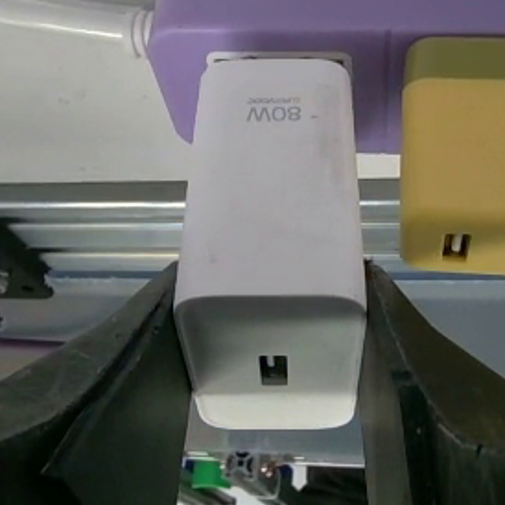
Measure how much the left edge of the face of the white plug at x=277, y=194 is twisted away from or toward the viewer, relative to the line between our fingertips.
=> away from the viewer by 1°
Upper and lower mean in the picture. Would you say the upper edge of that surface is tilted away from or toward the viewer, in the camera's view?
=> away from the viewer
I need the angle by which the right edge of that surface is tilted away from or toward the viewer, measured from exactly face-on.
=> toward the viewer by 4°
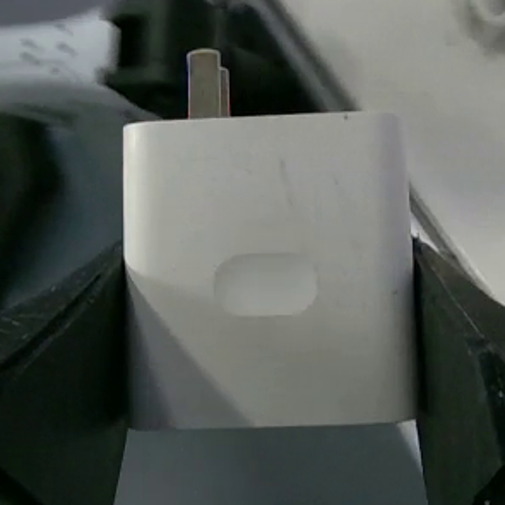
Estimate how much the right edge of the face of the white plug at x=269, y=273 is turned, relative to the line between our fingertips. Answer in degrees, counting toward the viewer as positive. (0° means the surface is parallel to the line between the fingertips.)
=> 3
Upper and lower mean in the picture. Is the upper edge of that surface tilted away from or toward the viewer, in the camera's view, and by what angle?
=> 0°
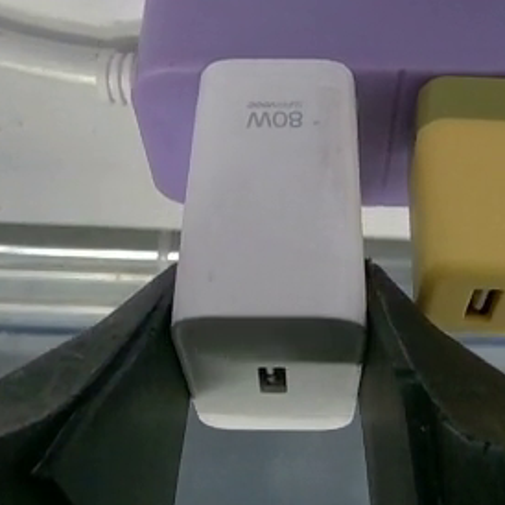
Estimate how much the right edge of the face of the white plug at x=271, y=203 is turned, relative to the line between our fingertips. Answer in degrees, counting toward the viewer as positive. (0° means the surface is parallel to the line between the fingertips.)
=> 0
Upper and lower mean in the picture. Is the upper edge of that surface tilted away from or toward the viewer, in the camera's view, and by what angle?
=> away from the viewer by 30°
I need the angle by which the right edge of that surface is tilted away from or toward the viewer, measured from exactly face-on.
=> toward the viewer by 3°
